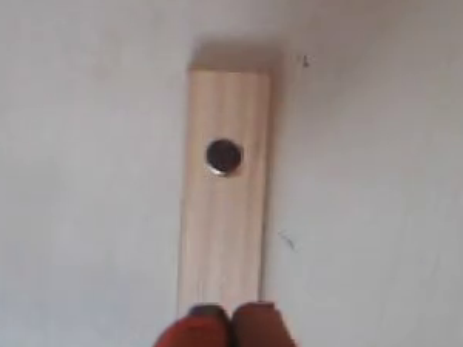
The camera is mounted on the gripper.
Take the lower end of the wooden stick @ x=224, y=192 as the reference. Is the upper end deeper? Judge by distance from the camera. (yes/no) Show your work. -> Ends: upper x=231, y=70; lower x=218, y=316
Axis, lower to upper (right, down, forward): [0.05, -0.98, -0.17]
Result: no
